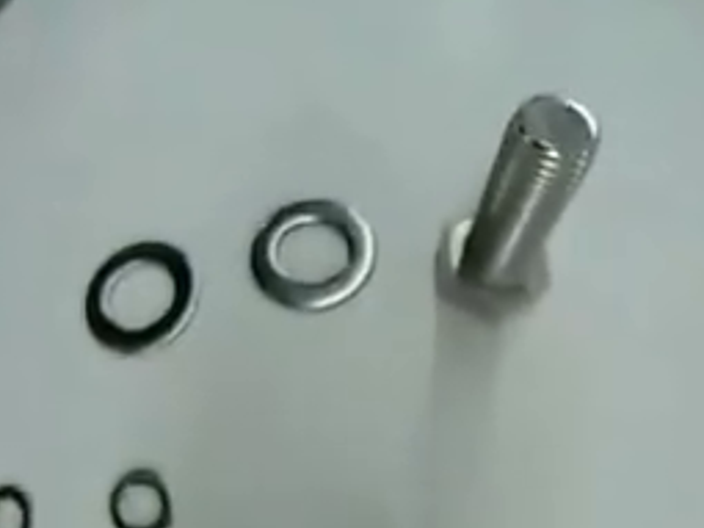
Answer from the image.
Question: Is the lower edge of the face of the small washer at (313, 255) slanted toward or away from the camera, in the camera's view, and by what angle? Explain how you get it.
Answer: Normal (right, down, forward): (0.01, -0.48, -0.88)
Result: 30 deg toward the camera.

